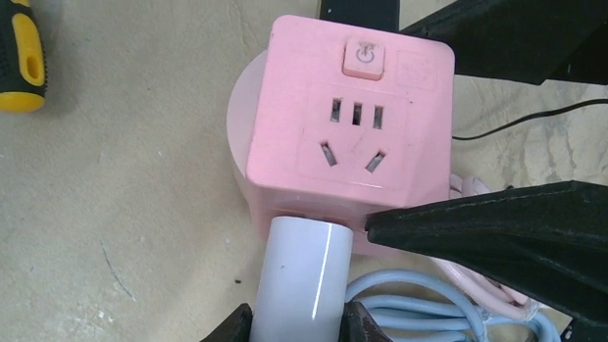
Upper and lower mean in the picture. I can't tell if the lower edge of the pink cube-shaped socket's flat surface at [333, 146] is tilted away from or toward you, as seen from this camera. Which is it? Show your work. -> Normal (right, down, forward): (0.07, -0.38, -0.92)
Result: Toward me
